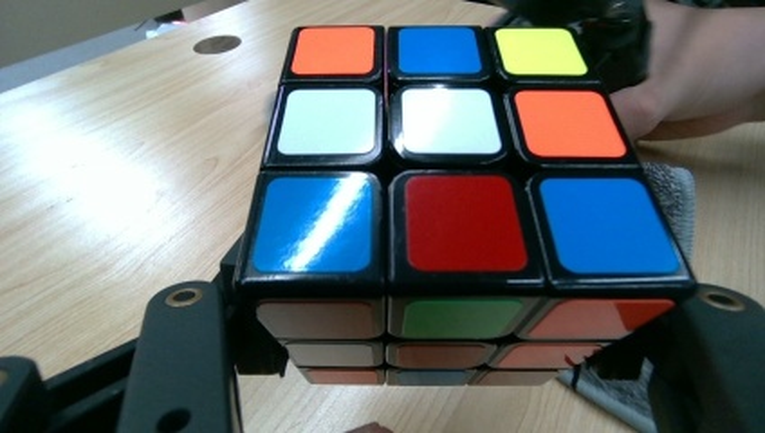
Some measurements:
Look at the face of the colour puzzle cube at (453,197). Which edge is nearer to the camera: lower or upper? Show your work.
Normal (right, down, forward): (0.00, -0.52, -0.85)
Result: The lower edge
